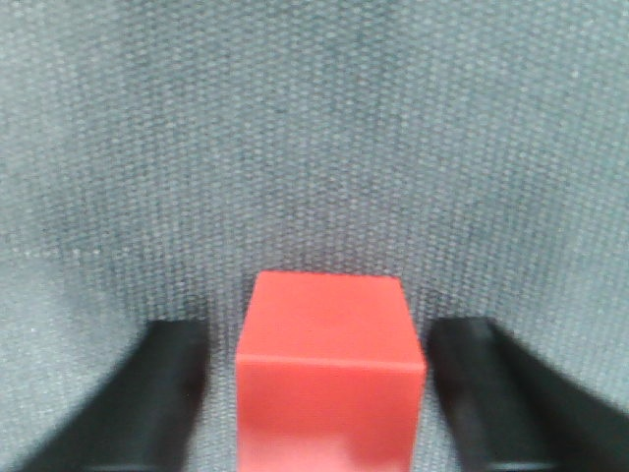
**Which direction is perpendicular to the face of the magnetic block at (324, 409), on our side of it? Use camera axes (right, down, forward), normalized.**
[-0.01, 0.35, -0.94]

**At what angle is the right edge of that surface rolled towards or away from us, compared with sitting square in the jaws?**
towards by 1°

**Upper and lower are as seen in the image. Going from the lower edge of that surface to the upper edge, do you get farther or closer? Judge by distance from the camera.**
closer

